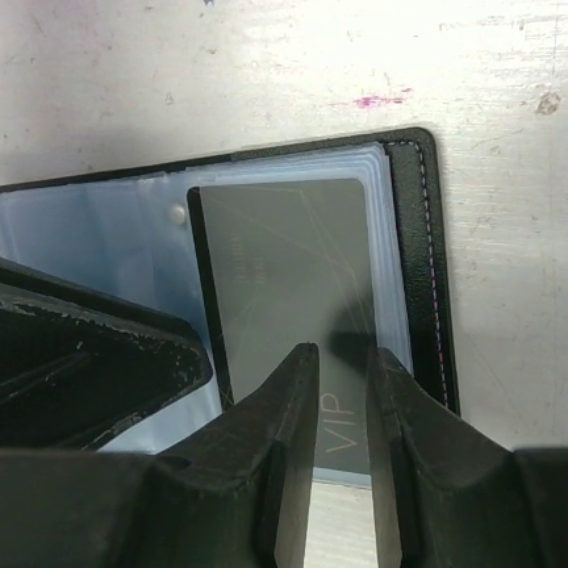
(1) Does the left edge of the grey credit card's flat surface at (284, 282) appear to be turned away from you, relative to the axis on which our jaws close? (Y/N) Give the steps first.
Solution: Normal (right, down, forward): (-0.43, 0.30, -0.85)
Line between the fingertips: (0.99, 0.00, -0.11)
Result: Y
